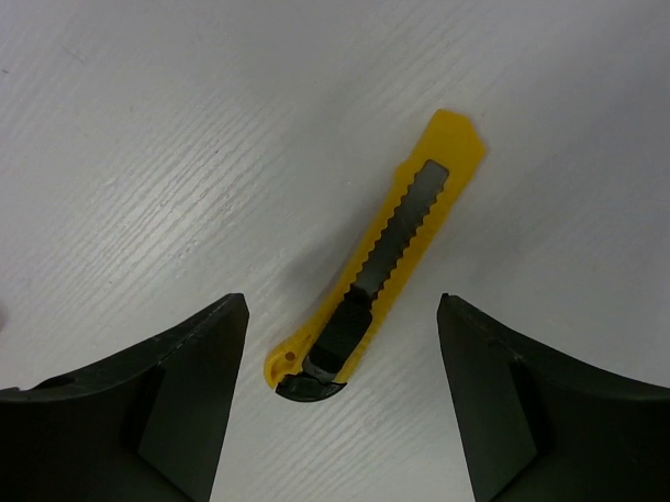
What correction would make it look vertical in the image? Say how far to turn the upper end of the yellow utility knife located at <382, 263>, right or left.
Turn it 31° left
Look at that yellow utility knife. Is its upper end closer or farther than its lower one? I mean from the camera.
Closer
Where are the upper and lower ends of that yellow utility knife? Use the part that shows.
<469, 119> and <296, 406>
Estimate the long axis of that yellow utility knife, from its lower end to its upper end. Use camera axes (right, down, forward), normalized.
(0.49, -0.85, -0.19)
